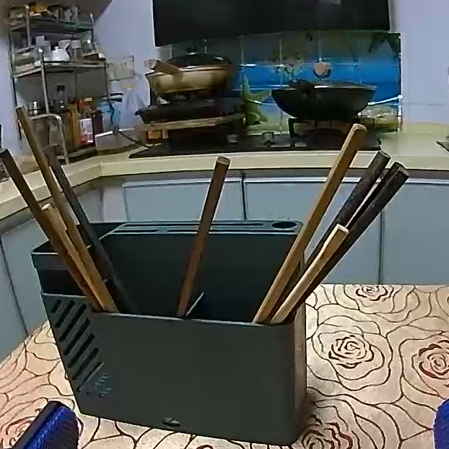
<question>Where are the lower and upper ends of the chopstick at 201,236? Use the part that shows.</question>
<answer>179,316 and 224,157</answer>
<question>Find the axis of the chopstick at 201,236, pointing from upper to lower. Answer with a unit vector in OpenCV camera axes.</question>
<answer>(-0.24, 0.73, 0.64)</answer>
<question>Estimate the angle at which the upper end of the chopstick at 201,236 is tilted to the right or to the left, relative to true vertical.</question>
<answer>18 degrees right</answer>
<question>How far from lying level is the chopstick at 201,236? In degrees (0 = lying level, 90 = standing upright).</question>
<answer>59 degrees</answer>
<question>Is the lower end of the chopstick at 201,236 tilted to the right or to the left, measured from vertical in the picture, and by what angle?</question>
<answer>16 degrees left</answer>
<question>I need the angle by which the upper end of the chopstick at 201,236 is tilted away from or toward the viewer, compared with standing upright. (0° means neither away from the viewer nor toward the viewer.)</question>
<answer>27 degrees toward</answer>
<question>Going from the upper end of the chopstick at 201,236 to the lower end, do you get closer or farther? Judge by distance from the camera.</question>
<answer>farther</answer>
